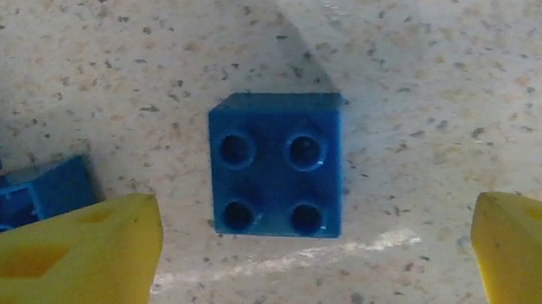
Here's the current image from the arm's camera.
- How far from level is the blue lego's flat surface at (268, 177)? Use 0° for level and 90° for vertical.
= 2 deg
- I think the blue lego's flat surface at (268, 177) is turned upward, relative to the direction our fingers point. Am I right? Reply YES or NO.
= YES
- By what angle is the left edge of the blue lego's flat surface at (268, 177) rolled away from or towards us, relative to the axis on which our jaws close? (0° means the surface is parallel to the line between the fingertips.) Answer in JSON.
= {"direction": "away", "degrees": 5}
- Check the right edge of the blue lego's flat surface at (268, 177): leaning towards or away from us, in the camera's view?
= towards
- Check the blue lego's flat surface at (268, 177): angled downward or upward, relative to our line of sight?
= down
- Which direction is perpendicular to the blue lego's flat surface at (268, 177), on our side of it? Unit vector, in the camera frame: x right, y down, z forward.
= [-0.18, 0.35, -0.92]
